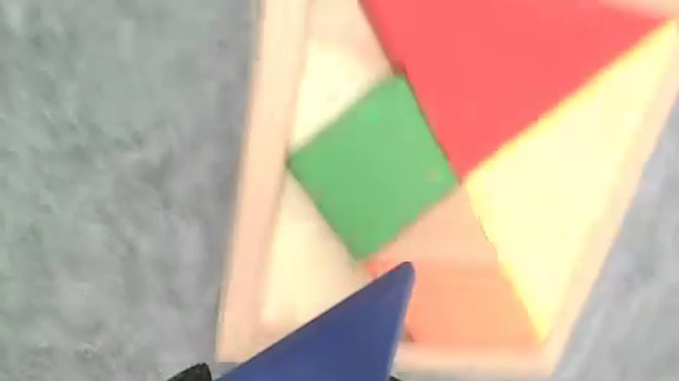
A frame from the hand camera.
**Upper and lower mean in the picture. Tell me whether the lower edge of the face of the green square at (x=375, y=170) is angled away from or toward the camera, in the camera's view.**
away

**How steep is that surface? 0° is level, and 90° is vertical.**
3 deg

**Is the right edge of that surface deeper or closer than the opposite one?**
deeper

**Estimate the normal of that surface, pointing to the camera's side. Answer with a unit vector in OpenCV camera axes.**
(0.28, 0.20, -0.94)

